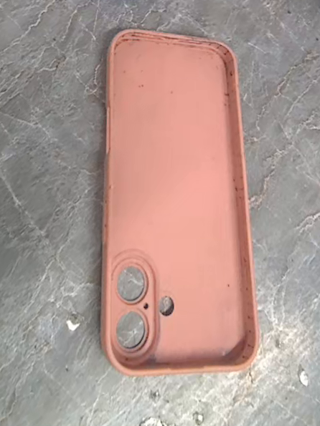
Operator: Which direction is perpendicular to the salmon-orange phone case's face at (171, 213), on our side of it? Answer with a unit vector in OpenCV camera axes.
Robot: x=0.33, y=-0.06, z=-0.94
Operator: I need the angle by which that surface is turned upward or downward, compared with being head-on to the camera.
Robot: Up by 4°.
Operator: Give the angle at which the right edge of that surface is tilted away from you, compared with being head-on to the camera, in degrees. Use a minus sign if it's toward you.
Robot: 20
